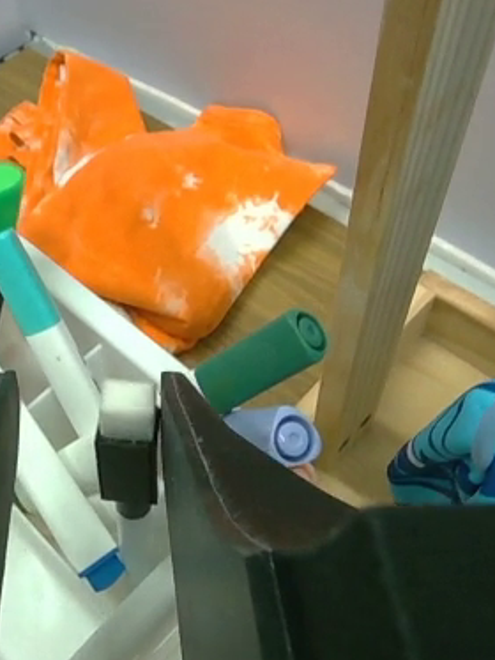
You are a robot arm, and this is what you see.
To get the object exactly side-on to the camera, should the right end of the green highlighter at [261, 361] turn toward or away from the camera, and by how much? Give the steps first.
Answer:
Ends: right [322, 327]; left [202, 393]
Axis, left to right (right, down, forward): (0.75, -0.45, -0.49)
Result: turn it away from the camera by 30 degrees
